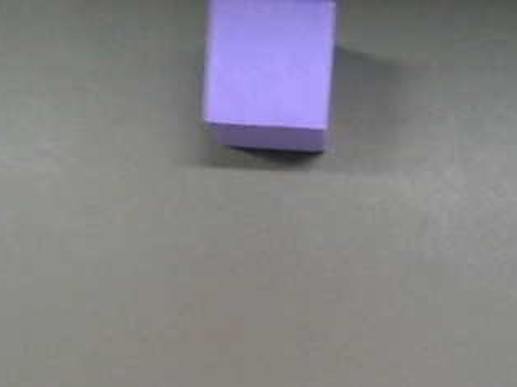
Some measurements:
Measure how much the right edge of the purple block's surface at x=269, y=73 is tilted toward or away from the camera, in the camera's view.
Toward by 5°.
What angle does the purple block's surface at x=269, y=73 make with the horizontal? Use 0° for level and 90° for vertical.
1°.
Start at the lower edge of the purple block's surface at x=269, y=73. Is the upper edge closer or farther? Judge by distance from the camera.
Farther.
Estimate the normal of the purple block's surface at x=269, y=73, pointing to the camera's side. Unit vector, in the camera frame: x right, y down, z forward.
(-0.11, -0.12, -0.99)
